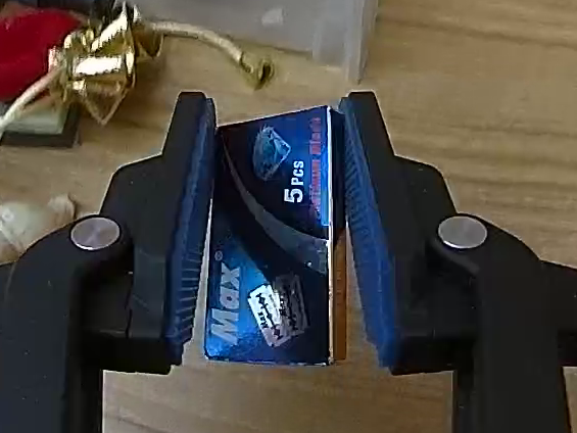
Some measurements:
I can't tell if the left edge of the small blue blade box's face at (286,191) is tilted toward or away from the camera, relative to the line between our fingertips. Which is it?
away from the camera

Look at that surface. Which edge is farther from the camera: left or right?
the left edge

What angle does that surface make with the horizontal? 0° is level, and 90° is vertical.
15°

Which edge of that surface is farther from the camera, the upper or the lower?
the upper edge

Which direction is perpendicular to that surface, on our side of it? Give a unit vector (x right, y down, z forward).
[-0.29, -0.29, -0.91]

